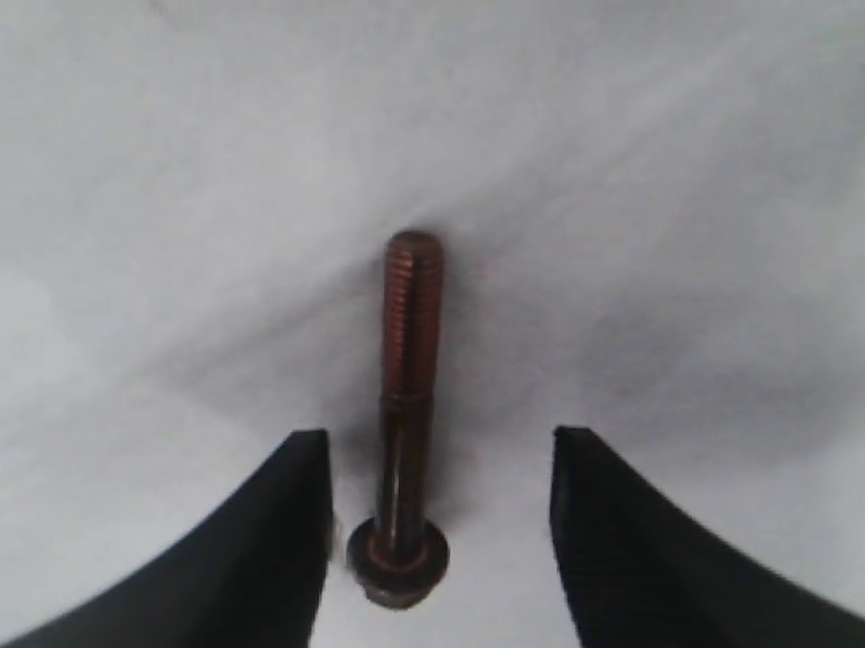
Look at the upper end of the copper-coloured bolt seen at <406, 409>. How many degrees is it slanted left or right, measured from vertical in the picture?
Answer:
right by 4°
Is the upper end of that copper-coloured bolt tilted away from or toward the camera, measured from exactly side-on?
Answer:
toward
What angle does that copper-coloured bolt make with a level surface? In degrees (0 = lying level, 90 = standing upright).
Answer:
3°
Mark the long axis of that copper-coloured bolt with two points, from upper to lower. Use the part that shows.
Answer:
<418, 231> and <392, 609>
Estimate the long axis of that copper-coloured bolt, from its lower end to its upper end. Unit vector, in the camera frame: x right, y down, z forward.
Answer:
[0.07, -0.86, -0.51]
